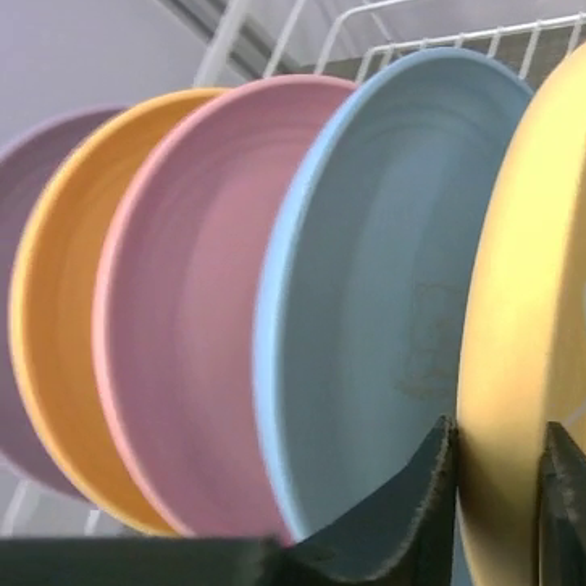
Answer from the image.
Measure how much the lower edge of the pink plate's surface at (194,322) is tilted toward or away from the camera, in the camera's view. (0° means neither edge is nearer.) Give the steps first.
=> Normal (right, down, forward): x=0.49, y=-0.12, z=-0.86
Result: toward by 6 degrees
